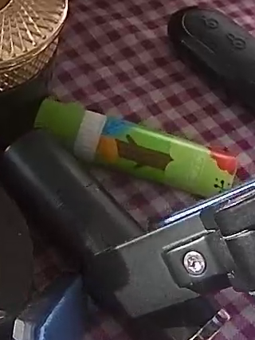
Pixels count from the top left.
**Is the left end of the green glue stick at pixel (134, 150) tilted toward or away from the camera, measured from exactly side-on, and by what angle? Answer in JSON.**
{"direction": "toward", "degrees": 1}

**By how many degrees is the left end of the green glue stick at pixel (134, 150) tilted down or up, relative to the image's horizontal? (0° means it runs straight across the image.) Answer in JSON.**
{"direction": "up", "degrees": 19}

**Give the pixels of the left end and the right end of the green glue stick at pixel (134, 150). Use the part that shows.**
(36, 116) and (233, 184)

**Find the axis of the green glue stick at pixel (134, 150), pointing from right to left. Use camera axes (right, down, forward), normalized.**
(-0.95, -0.32, -0.01)

